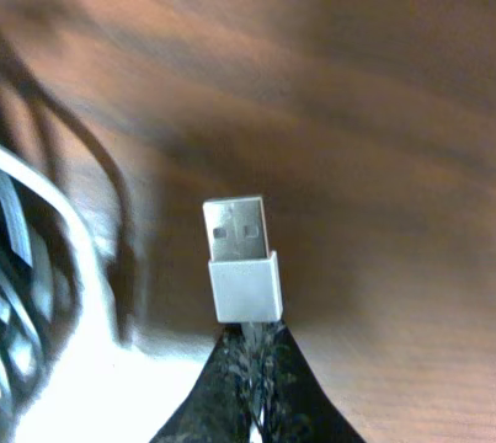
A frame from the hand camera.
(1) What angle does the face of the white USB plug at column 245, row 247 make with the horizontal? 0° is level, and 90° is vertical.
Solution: 11°
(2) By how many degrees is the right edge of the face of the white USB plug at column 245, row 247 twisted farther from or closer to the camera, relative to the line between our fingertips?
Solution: Closer to the camera by 6°
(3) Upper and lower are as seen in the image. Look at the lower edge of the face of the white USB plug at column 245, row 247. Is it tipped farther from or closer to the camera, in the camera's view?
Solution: Farther from the camera
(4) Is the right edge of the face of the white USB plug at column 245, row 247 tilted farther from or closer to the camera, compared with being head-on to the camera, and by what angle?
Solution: Closer to the camera by 7°
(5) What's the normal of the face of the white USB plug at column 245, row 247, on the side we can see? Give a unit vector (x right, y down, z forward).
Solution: x=-0.12, y=0.11, z=-0.99
